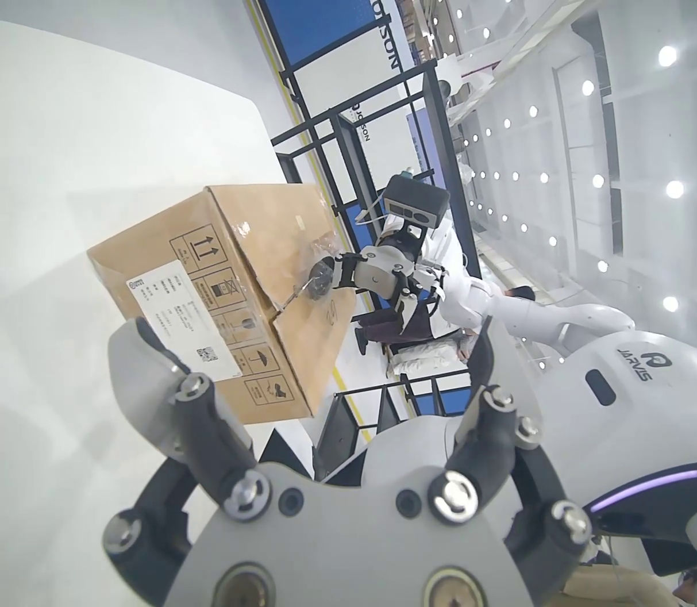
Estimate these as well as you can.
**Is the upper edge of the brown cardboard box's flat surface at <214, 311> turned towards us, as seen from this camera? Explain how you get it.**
Normal (right, down, forward): x=-0.17, y=0.38, z=-0.91
Result: Yes.

